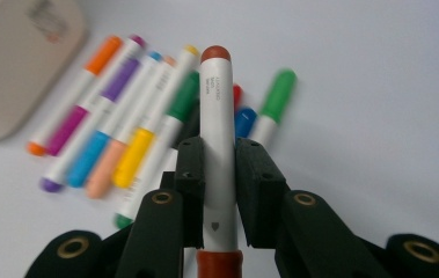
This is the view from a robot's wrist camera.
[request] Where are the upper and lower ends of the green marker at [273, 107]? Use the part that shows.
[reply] [289, 69] and [258, 143]
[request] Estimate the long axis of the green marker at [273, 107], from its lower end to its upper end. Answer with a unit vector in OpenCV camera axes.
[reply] x=0.41, y=-0.88, z=0.25
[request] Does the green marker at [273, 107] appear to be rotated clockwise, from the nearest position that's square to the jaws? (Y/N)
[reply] Y
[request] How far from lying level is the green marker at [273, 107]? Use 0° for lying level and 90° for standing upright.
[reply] 4 degrees
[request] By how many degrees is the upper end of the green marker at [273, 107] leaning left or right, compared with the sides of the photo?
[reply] right by 23 degrees
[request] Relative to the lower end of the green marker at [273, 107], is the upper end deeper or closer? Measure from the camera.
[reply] deeper
